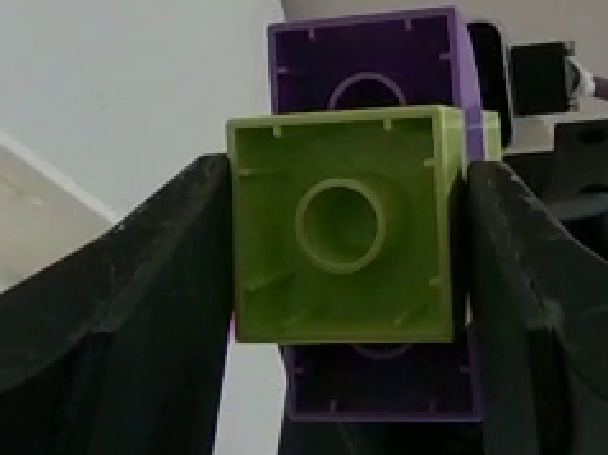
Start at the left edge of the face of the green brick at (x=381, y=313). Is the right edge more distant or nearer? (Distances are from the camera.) Nearer
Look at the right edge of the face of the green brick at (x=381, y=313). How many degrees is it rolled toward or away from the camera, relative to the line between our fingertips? Toward by 7 deg
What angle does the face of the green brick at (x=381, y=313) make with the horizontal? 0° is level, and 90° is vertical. 80 deg
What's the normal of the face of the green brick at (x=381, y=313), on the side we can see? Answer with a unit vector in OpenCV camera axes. [-0.22, -0.06, -0.97]
